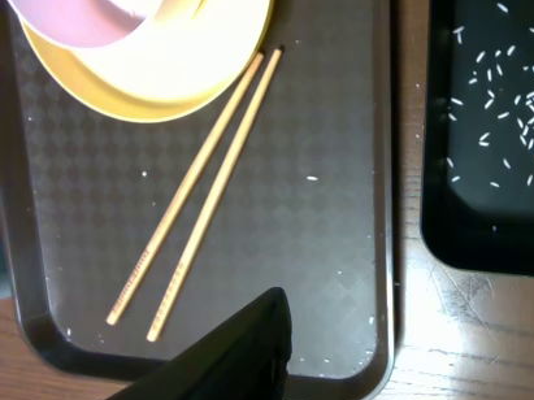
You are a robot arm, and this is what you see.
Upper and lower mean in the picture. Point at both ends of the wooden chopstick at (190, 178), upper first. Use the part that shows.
(260, 53) and (110, 324)
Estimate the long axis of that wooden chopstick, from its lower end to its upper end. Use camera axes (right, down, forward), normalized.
x=0.45, y=-0.78, z=-0.44
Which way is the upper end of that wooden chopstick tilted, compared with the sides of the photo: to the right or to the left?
to the right
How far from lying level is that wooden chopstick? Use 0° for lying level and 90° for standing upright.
1°
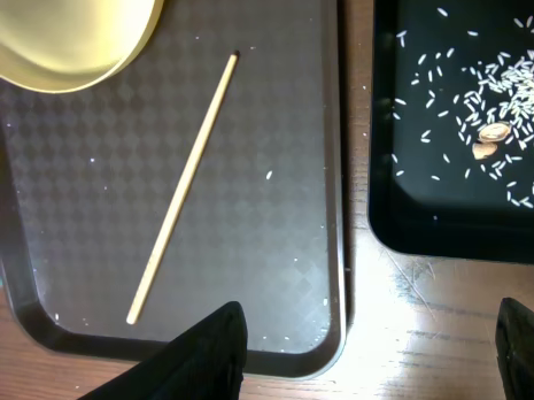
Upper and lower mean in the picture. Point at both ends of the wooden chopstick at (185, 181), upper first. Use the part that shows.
(236, 51) and (130, 323)
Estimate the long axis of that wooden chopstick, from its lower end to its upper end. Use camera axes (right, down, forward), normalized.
x=0.38, y=-0.85, z=-0.37
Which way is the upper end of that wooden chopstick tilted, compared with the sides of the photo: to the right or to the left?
to the right
